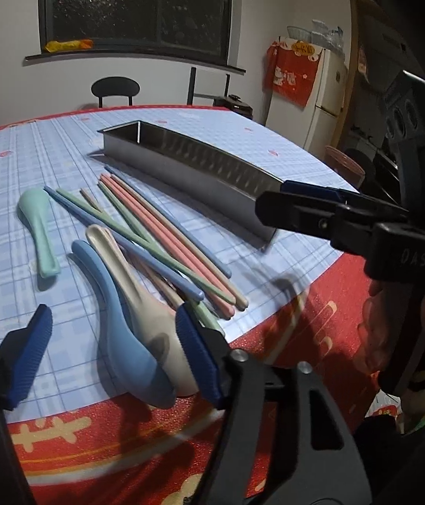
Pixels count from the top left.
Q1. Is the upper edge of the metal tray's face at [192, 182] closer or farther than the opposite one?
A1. Closer.

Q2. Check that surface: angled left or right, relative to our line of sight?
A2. Left.

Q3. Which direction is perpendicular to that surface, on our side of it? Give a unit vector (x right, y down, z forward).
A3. [-0.52, 0.60, -0.61]

